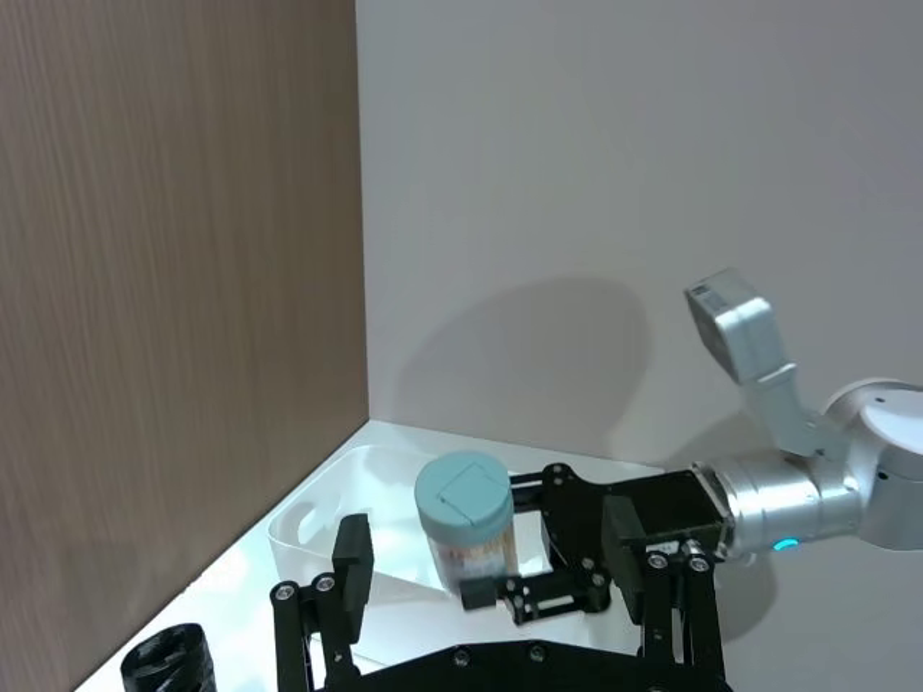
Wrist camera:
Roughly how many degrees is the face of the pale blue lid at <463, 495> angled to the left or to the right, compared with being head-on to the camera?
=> 7° to the left
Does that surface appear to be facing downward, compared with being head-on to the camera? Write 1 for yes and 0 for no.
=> 0
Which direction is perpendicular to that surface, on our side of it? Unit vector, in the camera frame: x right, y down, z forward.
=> (-0.09, -0.80, -0.60)
